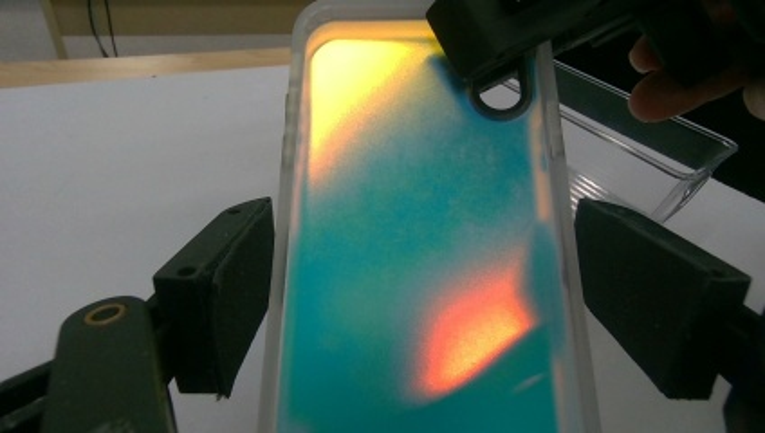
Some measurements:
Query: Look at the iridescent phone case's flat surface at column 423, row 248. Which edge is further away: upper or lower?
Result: upper
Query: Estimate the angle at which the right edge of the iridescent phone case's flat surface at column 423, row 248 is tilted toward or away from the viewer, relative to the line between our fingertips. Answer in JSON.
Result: {"direction": "toward", "degrees": 1}
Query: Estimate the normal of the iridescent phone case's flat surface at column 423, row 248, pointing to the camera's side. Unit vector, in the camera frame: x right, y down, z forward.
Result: (-0.03, -0.34, -0.94)
